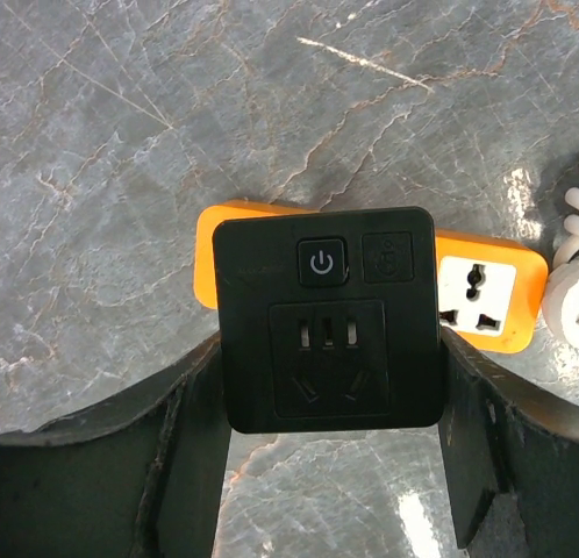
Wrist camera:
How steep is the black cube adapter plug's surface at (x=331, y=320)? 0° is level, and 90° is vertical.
11°
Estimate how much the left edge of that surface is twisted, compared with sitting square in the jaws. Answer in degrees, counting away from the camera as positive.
2
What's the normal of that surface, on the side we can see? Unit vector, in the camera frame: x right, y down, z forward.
(-0.15, 0.05, -0.99)
